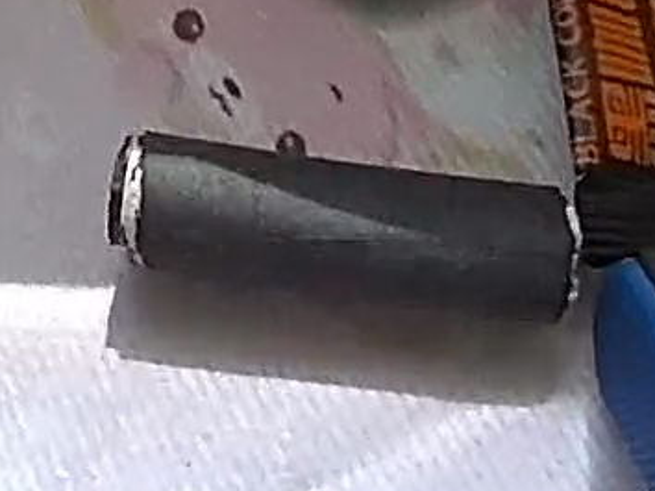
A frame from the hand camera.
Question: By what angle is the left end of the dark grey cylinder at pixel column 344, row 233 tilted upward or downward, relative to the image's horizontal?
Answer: upward by 7°

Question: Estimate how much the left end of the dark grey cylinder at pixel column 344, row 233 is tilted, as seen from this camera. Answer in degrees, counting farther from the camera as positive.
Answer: -1

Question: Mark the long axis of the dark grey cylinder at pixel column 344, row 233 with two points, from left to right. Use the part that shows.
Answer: column 108, row 199 and column 580, row 259

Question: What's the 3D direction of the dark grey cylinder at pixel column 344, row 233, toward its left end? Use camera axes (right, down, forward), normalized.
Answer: x=-0.99, y=-0.14, z=-0.01

